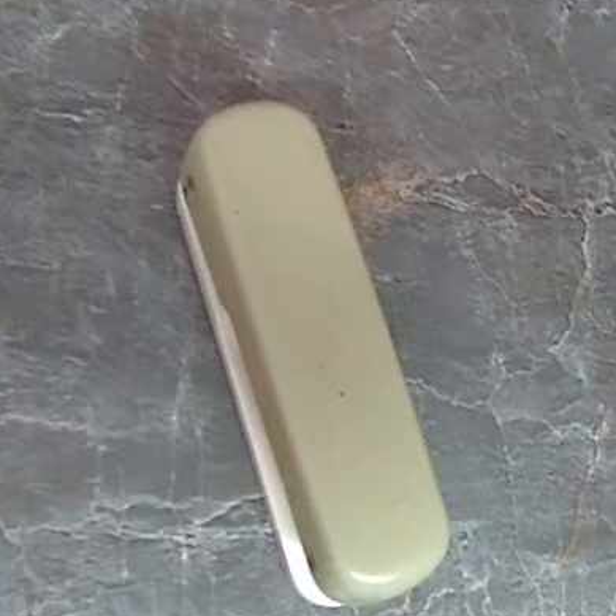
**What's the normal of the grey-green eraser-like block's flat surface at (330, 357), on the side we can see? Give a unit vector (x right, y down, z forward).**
[0.14, -0.25, -0.96]

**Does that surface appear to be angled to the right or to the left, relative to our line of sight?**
right

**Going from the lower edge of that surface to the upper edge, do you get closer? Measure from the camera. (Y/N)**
N

